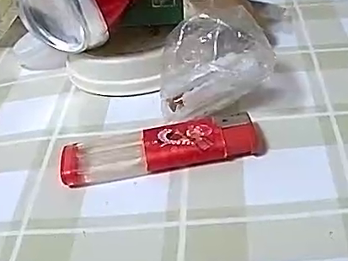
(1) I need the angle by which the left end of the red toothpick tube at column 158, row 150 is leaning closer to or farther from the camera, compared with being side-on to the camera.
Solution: 6 degrees farther from the camera
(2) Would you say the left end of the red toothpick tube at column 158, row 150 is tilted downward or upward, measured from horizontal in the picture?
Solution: downward
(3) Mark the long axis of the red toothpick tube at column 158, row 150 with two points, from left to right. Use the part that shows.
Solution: column 59, row 170 and column 259, row 132
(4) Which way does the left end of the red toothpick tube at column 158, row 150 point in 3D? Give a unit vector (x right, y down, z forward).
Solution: [-0.98, 0.18, 0.07]
